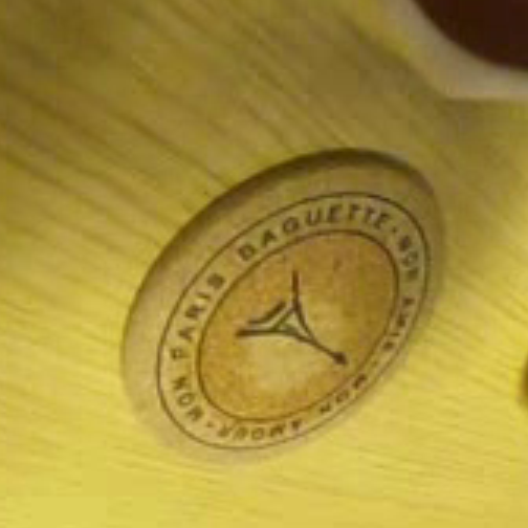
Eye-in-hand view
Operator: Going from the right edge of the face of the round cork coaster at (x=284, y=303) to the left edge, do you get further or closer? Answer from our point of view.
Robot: Closer
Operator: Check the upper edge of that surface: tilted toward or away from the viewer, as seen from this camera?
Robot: Toward
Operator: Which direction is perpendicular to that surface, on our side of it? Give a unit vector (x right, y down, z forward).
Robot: x=0.56, y=0.46, z=-0.69
